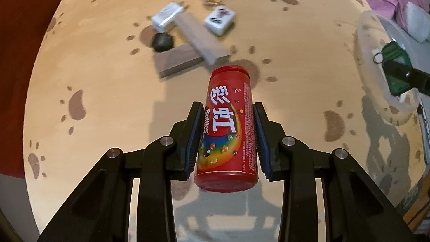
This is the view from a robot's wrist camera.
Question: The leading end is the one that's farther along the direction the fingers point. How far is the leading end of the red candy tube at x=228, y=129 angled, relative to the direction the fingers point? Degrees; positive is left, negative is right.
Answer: -4

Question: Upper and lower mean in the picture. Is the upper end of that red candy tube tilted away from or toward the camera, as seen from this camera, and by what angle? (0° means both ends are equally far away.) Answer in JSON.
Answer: {"direction": "away", "degrees": 34}

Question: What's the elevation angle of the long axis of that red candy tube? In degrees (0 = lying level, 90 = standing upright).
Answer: 22 degrees

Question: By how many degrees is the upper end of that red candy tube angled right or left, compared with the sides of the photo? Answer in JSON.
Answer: {"direction": "right", "degrees": 3}

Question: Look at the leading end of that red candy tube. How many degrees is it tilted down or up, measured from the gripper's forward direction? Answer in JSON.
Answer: {"direction": "up", "degrees": 24}

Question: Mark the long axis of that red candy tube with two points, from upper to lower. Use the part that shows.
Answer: x=231, y=65 and x=225, y=192

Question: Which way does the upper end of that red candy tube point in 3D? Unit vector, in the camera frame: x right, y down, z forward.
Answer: [0.09, -0.85, 0.52]

